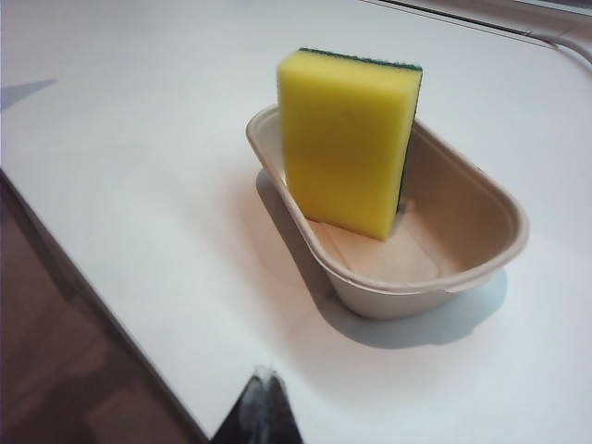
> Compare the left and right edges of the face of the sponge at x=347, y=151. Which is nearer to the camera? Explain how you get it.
Normal (right, down, forward): x=-0.44, y=0.65, z=-0.63
Result: Right.
